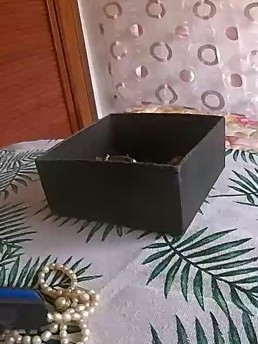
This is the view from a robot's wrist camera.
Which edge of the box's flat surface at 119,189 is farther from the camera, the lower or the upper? Lower.
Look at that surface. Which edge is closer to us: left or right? Right.
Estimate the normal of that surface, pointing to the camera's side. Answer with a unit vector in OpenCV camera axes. (-0.47, 0.44, -0.77)
